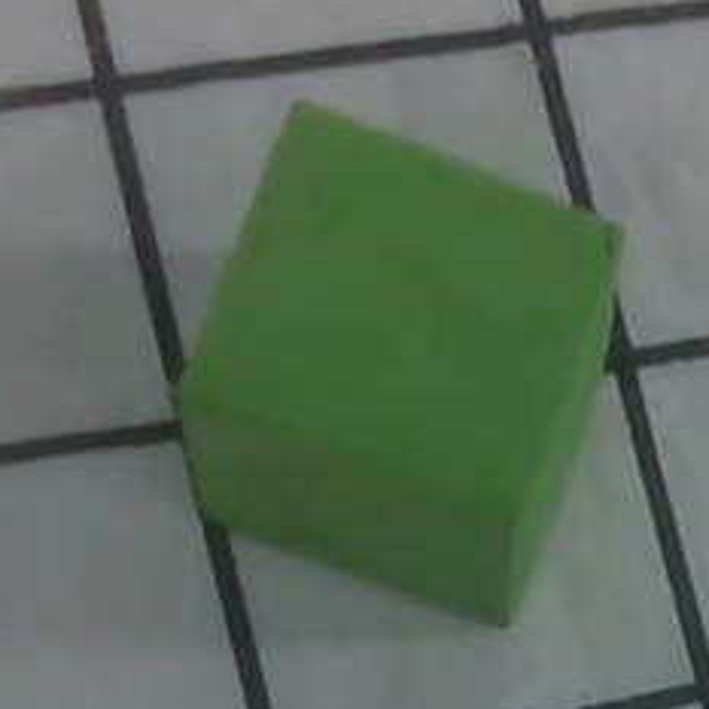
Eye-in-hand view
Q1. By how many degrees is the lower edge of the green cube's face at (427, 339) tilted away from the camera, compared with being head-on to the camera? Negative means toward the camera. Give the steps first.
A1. Normal (right, down, forward): [-0.02, -0.39, -0.92]
Result: -23

